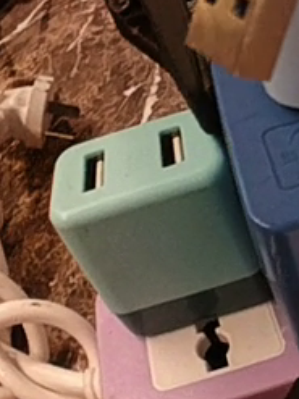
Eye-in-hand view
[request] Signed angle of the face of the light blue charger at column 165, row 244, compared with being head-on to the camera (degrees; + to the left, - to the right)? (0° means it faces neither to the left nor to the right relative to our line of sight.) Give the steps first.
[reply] Normal (right, down, forward): (0.02, 0.64, -0.77)
Result: -4
